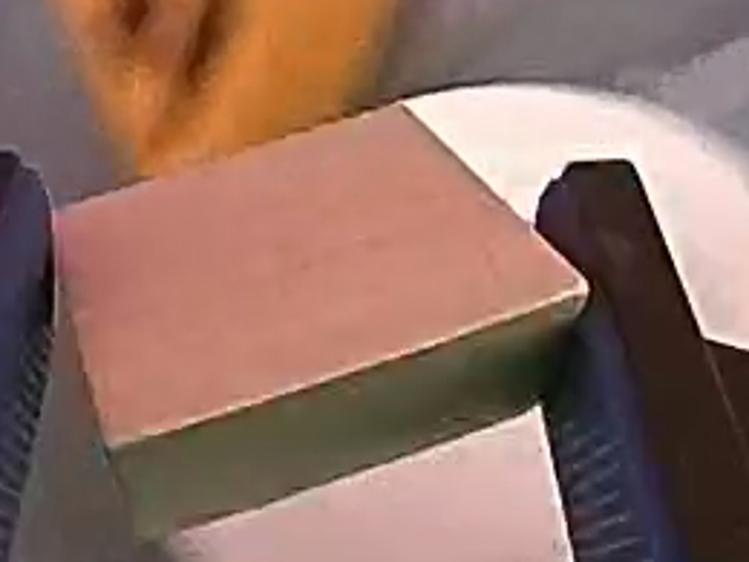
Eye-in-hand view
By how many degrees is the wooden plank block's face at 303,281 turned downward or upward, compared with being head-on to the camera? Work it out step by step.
Normal (right, down, forward): (-0.19, -0.79, -0.58)
Result: up by 54 deg
